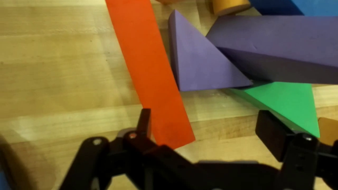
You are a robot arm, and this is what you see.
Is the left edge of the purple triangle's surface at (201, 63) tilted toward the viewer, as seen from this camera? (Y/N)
Y
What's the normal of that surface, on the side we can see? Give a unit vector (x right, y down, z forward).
[0.14, 0.06, -0.99]
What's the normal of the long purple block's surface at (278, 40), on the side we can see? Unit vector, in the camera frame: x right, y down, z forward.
[-0.67, -0.42, -0.61]
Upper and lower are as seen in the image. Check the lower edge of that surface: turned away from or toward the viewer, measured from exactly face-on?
toward
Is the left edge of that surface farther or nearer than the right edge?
farther
